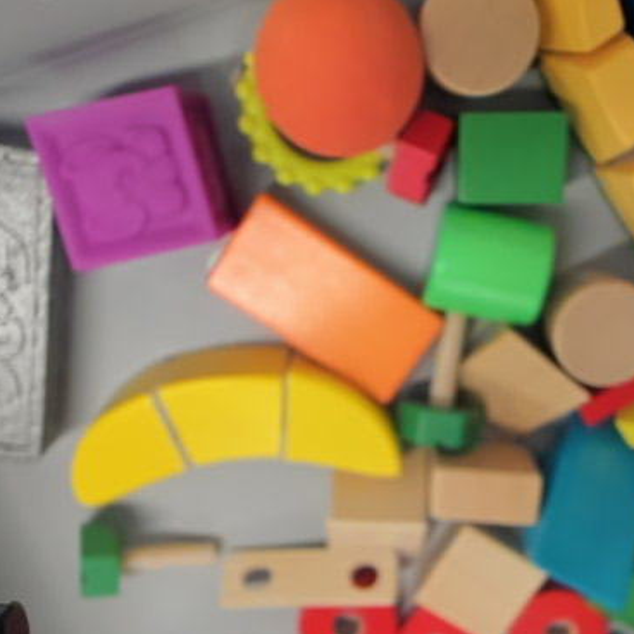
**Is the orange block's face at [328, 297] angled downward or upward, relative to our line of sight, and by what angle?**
Down by 12°

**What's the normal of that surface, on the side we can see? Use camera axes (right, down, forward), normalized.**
(-0.09, 0.24, -0.97)

